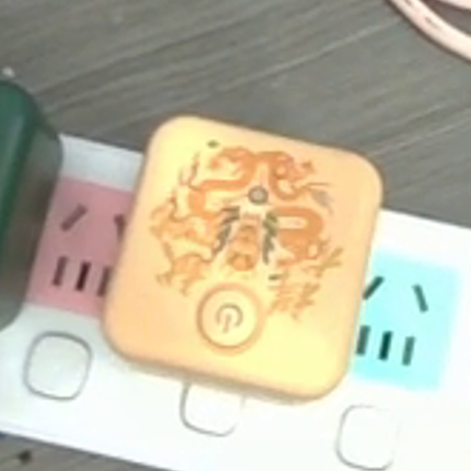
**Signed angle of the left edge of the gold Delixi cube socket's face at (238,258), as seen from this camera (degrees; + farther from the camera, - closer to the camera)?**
-1

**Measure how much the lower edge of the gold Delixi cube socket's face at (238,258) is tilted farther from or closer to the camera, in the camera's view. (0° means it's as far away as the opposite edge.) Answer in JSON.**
{"direction": "closer", "degrees": 8}

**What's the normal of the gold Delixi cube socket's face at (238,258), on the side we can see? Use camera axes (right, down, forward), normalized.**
(0.02, -0.15, -0.99)

